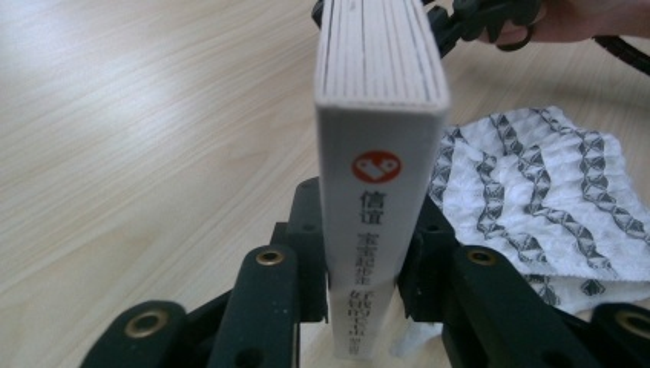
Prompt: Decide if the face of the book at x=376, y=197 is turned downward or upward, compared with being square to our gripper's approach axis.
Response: downward

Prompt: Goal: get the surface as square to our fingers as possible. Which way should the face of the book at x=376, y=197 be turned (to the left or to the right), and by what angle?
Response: turn it 4 degrees to the right

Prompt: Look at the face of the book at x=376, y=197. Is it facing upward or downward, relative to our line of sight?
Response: downward

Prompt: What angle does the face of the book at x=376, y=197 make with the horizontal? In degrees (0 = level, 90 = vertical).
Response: 85 degrees

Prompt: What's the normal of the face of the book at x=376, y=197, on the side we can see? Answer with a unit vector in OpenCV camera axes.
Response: x=-0.07, y=0.72, z=-0.69

